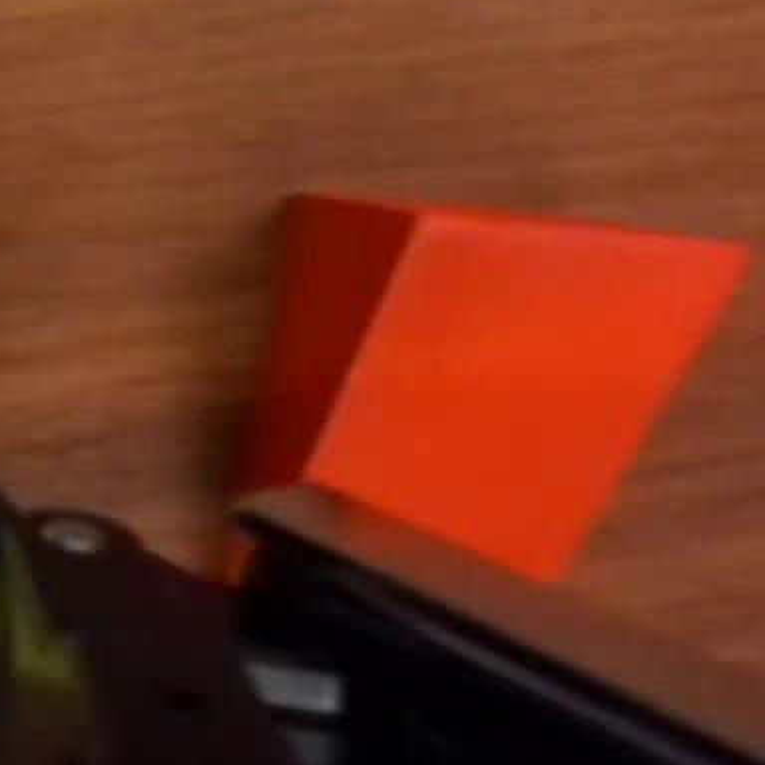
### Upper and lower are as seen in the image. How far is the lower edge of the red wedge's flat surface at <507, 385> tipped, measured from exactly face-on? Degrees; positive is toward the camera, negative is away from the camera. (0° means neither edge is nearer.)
-29

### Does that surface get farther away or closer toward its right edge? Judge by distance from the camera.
farther away

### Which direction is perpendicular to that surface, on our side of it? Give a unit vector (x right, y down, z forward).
(0.28, 0.45, -0.85)

